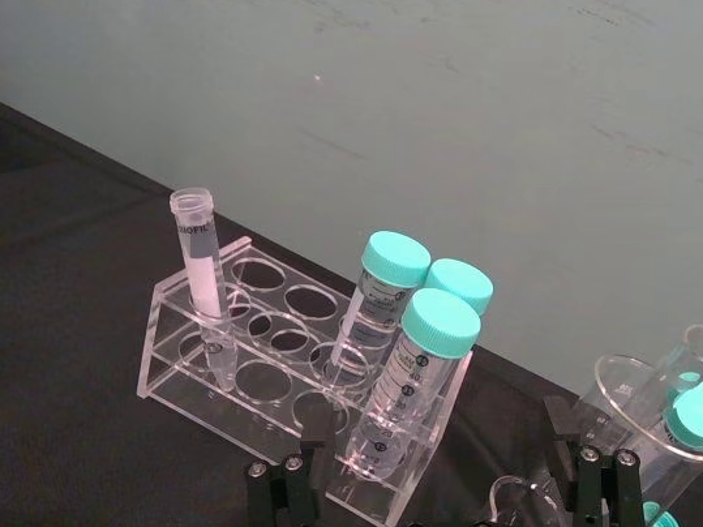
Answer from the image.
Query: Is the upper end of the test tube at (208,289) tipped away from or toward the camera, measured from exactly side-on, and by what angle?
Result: Toward by 29 degrees
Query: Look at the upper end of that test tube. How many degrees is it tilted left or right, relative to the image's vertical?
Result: Left by 11 degrees
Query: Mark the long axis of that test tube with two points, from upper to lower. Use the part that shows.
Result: (189,188) and (227,390)
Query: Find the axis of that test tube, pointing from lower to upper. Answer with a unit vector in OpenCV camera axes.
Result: [-0.05, -0.89, -0.46]
